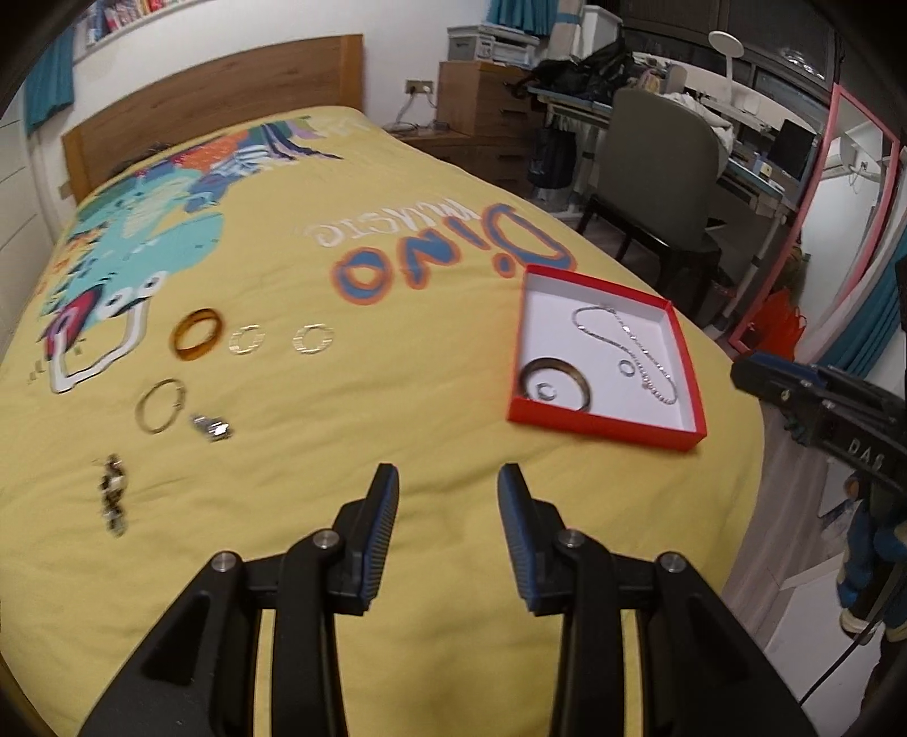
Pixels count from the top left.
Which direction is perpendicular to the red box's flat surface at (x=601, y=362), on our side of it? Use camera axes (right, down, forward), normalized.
[0.06, -0.63, -0.77]
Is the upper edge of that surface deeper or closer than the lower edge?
deeper
